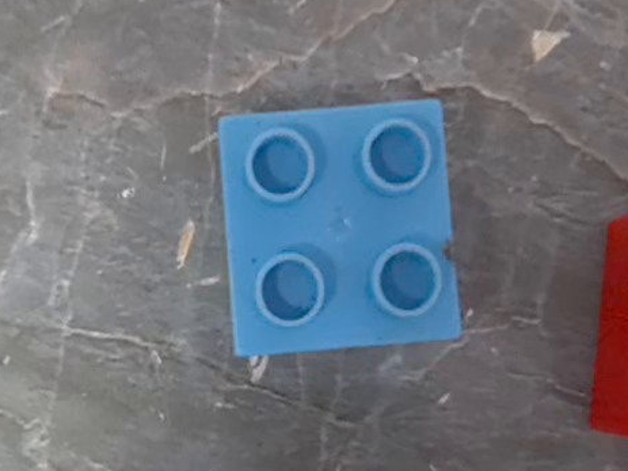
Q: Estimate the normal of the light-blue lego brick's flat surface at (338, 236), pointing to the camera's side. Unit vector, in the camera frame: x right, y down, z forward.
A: [0.12, -0.12, -0.99]
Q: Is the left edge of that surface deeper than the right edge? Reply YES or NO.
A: NO
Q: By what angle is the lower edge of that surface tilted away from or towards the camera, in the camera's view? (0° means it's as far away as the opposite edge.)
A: 7 deg towards the camera
